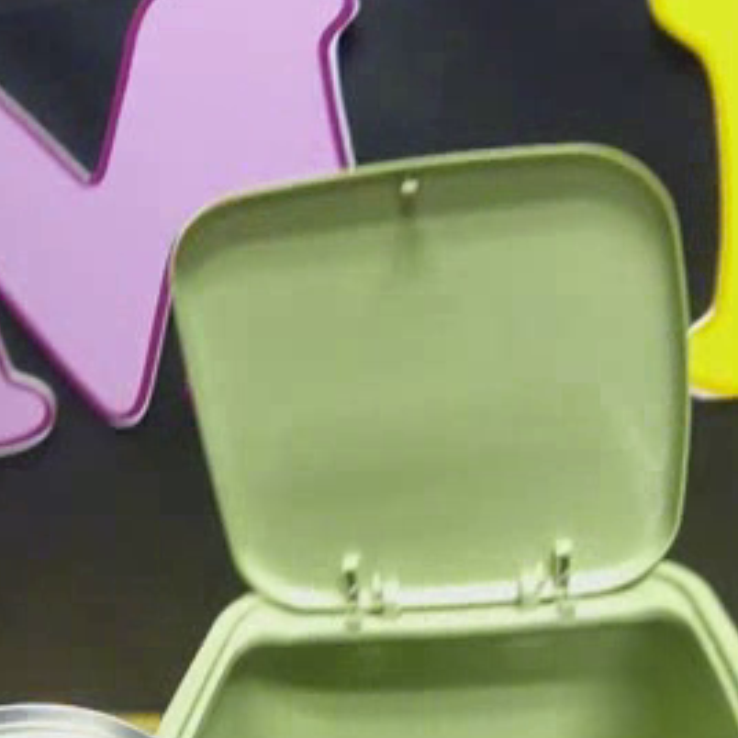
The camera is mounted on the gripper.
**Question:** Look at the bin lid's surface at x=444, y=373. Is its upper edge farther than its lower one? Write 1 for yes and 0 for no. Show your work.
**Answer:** Normal (right, down, forward): (-0.11, 0.33, -0.94)
Result: 0

